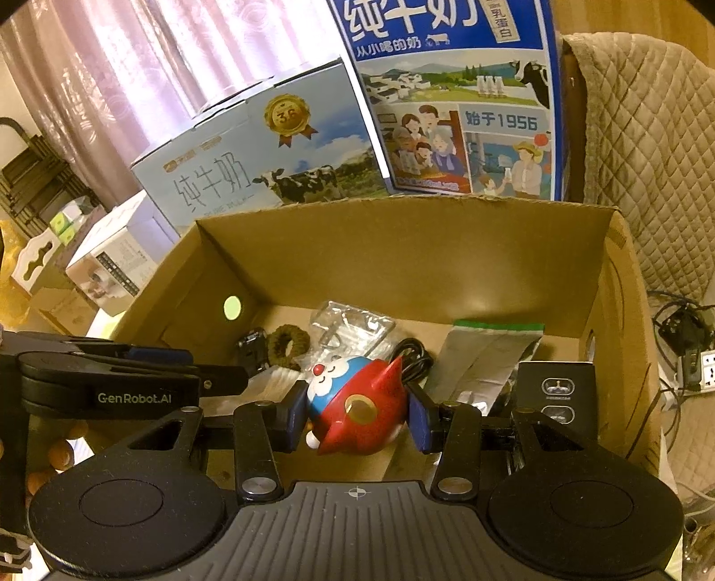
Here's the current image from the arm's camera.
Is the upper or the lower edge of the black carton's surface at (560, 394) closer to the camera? Lower.
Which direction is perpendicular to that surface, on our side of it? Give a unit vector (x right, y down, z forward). x=-0.31, y=-0.66, z=-0.68
